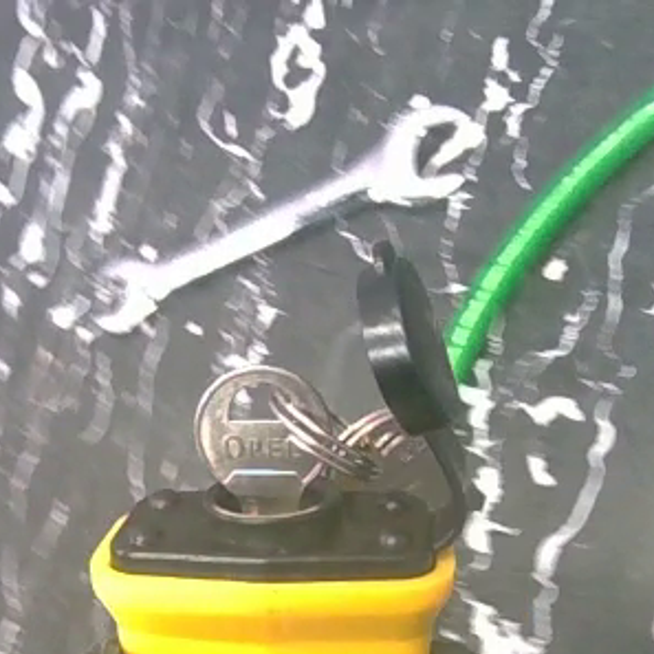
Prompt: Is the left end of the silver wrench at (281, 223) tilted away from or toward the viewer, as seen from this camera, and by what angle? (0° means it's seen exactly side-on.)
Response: Away from the viewer by 27 deg

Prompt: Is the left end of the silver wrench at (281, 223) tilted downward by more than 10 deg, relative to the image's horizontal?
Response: Yes

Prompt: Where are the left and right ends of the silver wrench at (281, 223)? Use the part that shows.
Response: (91, 310) and (481, 132)

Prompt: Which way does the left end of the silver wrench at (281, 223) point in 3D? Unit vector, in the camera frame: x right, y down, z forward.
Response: [-0.85, 0.31, 0.43]

